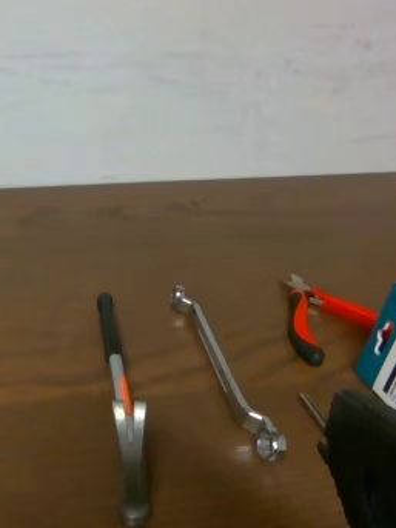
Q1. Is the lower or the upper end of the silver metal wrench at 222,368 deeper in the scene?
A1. The upper end.

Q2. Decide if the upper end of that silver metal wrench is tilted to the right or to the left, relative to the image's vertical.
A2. To the left.

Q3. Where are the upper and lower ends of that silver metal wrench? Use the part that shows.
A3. 178,284 and 271,462

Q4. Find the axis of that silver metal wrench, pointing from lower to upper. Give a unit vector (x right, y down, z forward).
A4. x=-0.32, y=-0.52, z=0.79

